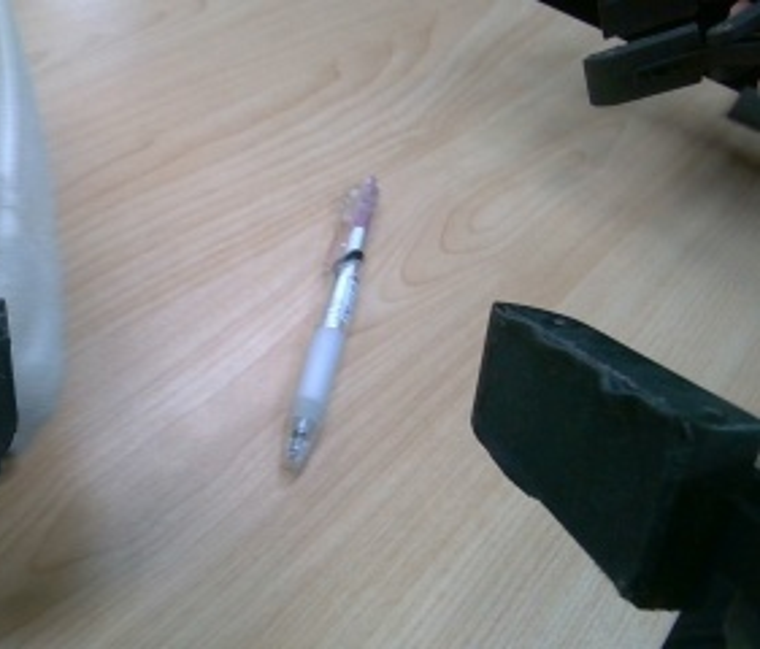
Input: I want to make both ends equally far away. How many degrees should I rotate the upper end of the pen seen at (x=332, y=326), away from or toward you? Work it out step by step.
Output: Ends: upper (x=371, y=177); lower (x=293, y=471)
Axis, lower to upper (right, down, forward): [0.14, -0.73, 0.67]
Result: Turn it toward me by 44°
